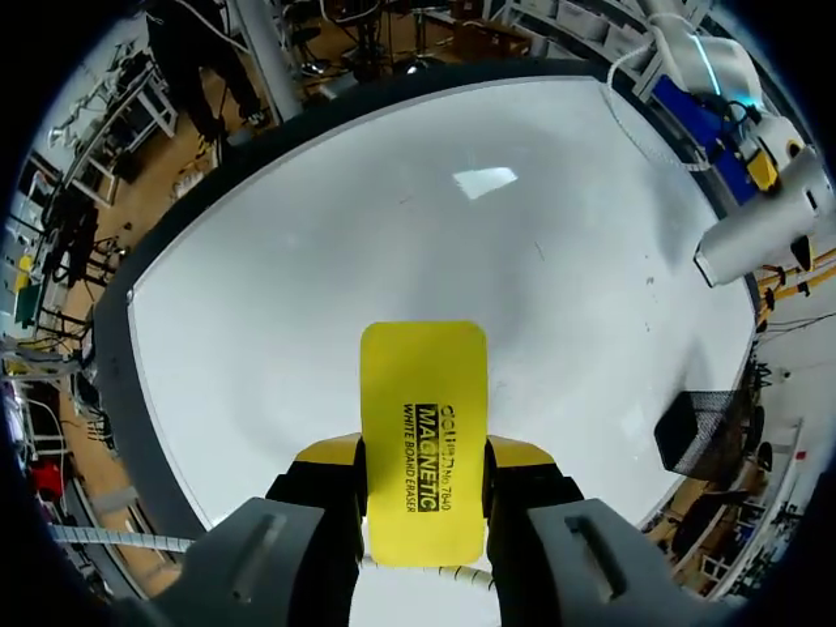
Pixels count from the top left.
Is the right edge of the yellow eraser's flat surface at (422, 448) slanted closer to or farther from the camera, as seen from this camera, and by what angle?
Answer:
0°
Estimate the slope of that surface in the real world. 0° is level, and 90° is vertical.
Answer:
3°
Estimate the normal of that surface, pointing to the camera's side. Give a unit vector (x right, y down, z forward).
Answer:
(-0.02, -0.24, -0.97)
